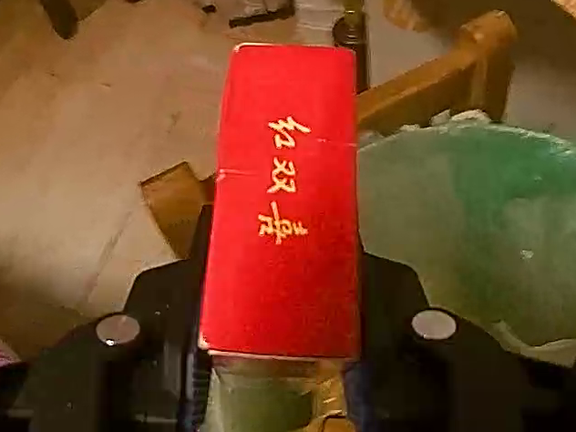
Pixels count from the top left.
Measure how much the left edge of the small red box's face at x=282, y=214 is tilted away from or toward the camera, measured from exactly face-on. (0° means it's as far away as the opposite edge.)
Toward the camera by 1°
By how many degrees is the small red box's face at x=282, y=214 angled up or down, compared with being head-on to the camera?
Up by 22°
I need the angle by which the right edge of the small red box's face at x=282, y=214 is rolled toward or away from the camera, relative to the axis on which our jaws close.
0°
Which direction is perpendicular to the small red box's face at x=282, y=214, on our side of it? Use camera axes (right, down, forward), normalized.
[0.03, -0.37, -0.93]
